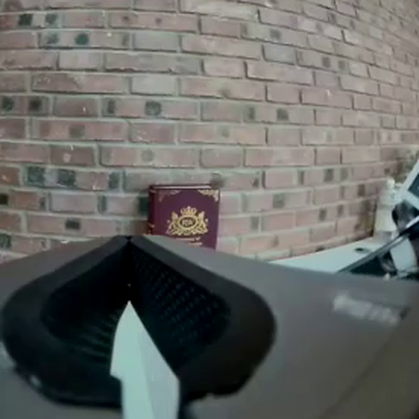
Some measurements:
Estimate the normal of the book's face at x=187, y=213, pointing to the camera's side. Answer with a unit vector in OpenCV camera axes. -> [0.41, 0.25, -0.88]
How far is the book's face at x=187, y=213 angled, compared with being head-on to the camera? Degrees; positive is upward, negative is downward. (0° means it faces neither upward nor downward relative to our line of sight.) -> -17
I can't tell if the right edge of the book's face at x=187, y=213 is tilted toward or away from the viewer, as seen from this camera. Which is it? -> Away from the viewer
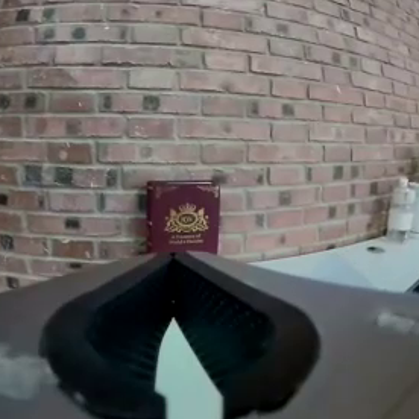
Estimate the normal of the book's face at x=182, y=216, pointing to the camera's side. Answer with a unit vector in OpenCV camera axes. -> [0.32, 0.25, -0.92]
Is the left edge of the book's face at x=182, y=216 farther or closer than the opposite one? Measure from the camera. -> Closer
